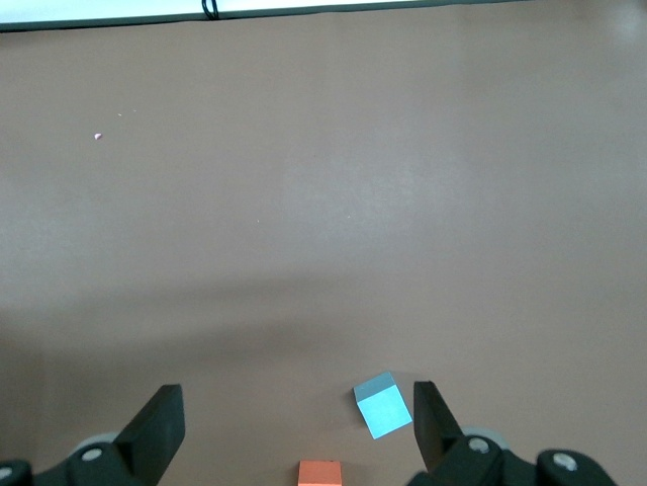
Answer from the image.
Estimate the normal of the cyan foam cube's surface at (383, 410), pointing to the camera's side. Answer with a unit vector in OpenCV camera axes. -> [-0.07, -0.04, -1.00]
